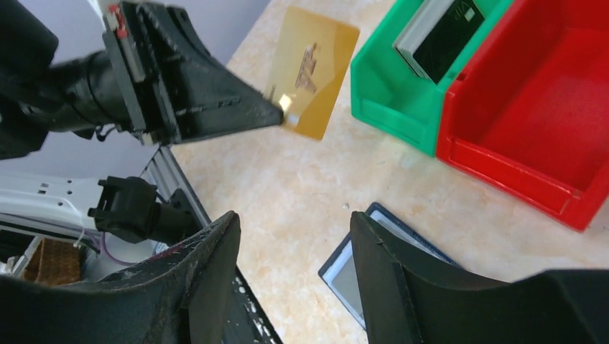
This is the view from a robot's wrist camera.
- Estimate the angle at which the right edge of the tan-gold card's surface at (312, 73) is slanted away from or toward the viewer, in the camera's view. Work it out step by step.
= Normal (right, down, forward): (-0.16, 0.31, -0.94)
Result: 8 deg toward the viewer
